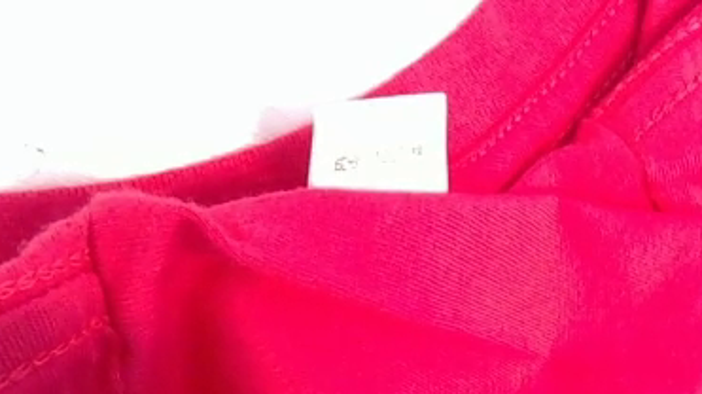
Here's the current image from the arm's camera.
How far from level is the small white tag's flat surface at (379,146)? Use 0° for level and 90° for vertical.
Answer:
15°.
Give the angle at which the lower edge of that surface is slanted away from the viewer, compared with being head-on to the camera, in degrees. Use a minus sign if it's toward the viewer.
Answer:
-15
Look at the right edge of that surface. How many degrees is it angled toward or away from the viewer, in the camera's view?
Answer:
13° away from the viewer.
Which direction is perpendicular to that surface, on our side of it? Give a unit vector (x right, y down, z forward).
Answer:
[0.17, -0.20, -0.96]
